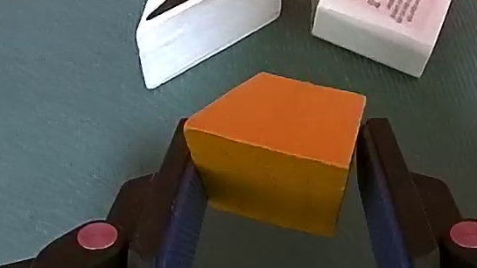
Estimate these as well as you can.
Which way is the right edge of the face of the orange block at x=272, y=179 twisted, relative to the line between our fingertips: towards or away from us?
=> Towards.
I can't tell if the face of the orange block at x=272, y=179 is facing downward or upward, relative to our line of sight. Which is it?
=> Down.
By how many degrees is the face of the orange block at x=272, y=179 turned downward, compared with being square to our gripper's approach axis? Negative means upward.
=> 16
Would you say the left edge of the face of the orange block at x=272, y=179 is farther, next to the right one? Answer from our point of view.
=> Yep.
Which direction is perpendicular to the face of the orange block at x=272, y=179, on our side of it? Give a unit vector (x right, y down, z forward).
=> x=-0.29, y=0.70, z=-0.66
